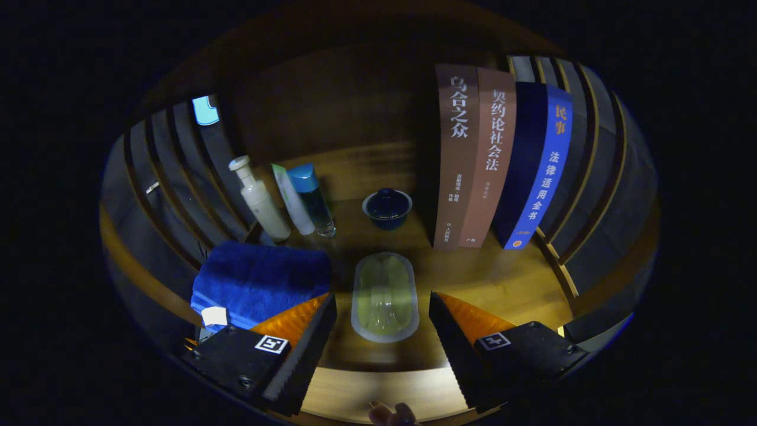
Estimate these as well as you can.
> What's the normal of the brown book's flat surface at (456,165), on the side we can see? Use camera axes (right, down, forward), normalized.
(-0.13, 0.64, -0.76)
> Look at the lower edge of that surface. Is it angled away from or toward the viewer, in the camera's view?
Away from the viewer
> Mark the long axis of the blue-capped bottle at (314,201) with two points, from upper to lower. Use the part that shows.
(299,166) and (330,237)
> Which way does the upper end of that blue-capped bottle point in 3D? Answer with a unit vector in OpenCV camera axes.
(-0.10, -0.74, -0.67)
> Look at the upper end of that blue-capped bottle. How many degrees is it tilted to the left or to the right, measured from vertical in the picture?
24° to the left
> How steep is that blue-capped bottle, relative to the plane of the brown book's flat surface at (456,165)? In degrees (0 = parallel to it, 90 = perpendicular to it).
3°
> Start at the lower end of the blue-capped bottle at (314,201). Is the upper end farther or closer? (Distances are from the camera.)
Closer
